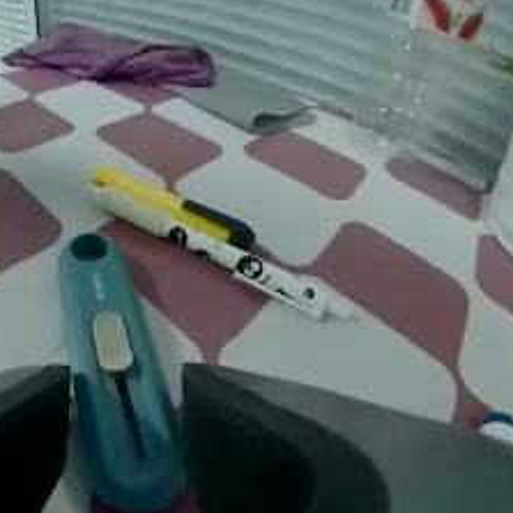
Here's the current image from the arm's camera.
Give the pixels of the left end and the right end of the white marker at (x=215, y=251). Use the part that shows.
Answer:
(x=90, y=188) and (x=349, y=318)
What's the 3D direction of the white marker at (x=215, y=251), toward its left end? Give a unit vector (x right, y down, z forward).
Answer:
(-0.90, -0.44, 0.05)
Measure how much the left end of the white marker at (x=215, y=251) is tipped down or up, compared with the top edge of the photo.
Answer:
27° up
